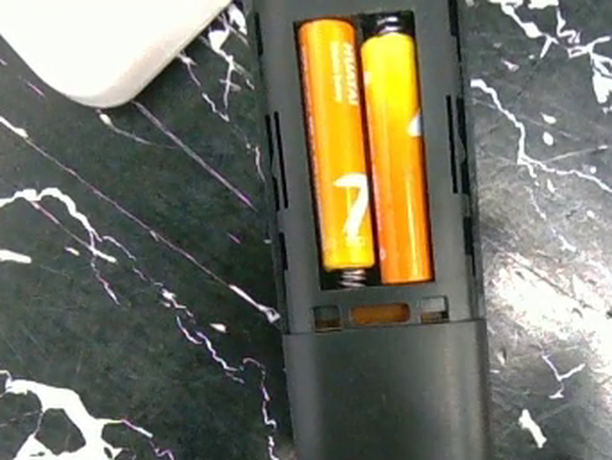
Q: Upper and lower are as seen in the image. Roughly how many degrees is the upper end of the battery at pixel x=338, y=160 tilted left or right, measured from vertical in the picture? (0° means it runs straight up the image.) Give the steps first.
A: Ends: upper x=326, y=20; lower x=349, y=284
Result: 5 deg left
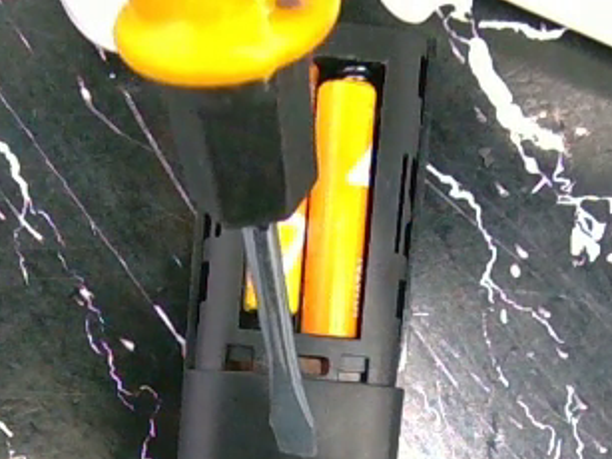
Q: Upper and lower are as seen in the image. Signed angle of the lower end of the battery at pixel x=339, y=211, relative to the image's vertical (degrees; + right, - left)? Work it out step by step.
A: Ends: lower x=328, y=336; upper x=350, y=74
Result: -5
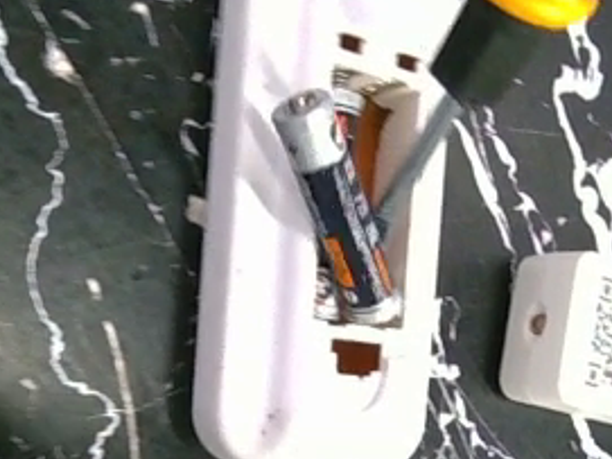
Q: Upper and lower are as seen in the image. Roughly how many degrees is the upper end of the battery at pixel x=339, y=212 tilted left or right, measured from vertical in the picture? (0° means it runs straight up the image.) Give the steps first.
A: Ends: upper x=298, y=93; lower x=379, y=325
Result: 19 deg left
